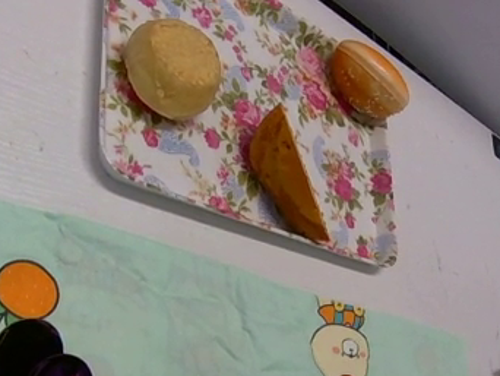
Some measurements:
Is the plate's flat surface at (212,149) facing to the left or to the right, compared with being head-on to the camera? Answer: Right.
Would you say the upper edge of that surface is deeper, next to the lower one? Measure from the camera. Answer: Yes.
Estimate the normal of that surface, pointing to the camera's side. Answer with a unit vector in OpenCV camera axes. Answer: x=0.64, y=-0.37, z=-0.67
